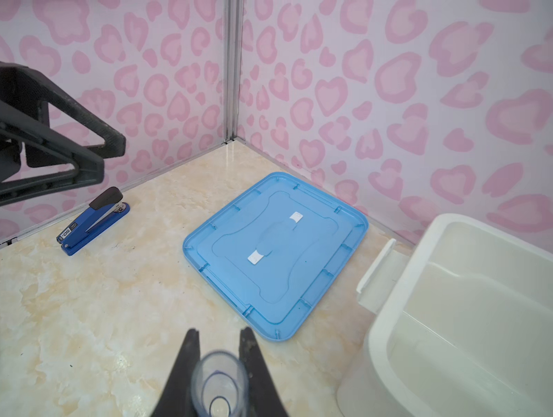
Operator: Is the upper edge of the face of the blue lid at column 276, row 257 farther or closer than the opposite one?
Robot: farther
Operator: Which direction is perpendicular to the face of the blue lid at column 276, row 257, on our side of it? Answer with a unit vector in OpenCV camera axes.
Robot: [0.15, -0.71, -0.69]
